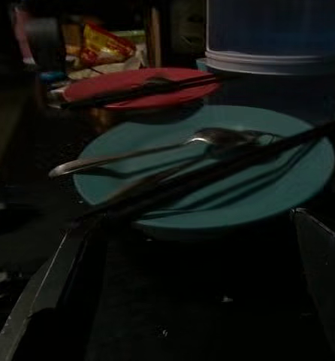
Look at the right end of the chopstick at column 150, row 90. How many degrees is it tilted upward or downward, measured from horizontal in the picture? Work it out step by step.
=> Ends: right column 237, row 74; left column 61, row 107
Result: up by 11°
